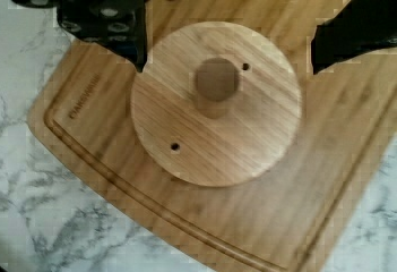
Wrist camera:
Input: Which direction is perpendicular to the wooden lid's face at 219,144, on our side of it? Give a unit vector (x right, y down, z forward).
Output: (0.00, -0.13, -0.99)
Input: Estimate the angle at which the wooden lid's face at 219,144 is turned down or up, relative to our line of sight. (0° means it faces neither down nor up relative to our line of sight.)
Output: 6 degrees up.
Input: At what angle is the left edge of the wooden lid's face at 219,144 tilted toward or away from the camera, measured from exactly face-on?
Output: 3 degrees toward the camera.
